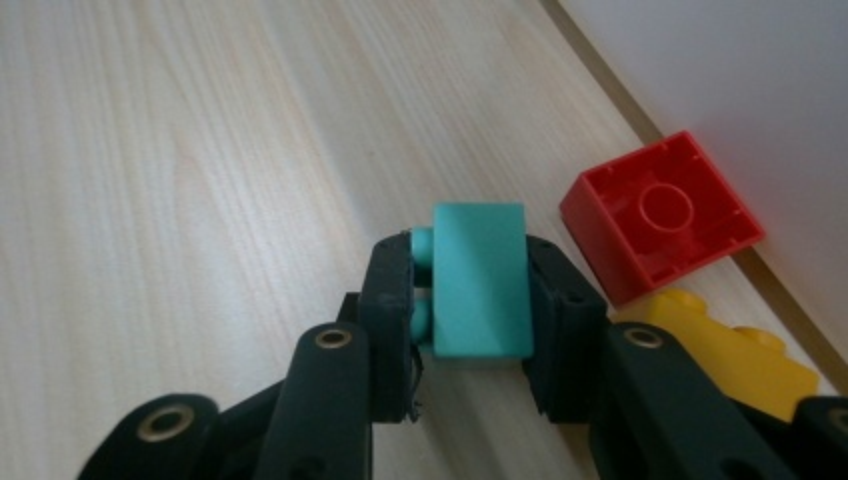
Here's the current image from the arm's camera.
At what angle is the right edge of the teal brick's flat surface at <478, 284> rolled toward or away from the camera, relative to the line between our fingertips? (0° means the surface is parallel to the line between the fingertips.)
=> toward by 2 degrees
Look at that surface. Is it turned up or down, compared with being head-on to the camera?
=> up
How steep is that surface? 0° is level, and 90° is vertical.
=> 2 degrees
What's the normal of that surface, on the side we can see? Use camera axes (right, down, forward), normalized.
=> (-0.03, -0.36, -0.93)
